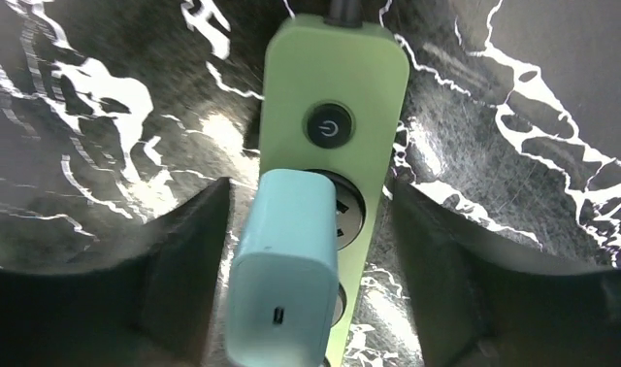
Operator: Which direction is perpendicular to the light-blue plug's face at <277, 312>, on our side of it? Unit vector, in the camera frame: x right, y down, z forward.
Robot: (-0.02, 0.47, -0.88)
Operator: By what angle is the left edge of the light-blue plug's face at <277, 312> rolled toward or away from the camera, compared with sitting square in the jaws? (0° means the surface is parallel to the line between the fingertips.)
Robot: 1 degree away from the camera
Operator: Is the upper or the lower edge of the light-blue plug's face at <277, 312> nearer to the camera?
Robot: The upper edge
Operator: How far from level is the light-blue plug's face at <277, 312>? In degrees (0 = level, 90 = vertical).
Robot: 3 degrees
